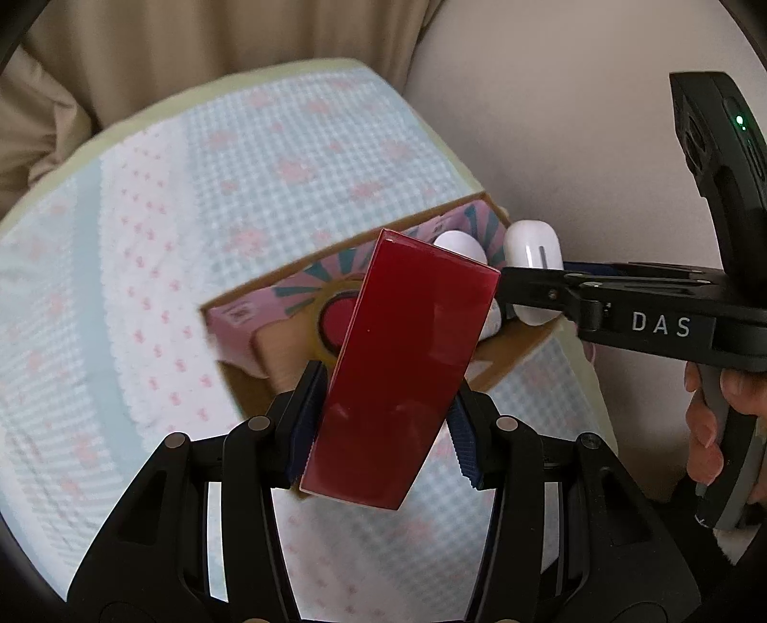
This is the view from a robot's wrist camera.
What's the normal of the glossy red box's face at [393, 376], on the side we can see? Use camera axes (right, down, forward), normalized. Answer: [0.02, 0.16, -0.99]
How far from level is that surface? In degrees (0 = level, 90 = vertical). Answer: 27°
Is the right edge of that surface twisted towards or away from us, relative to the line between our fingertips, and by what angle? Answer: 0°
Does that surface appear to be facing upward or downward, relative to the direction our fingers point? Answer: upward
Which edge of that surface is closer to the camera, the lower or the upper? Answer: the upper edge
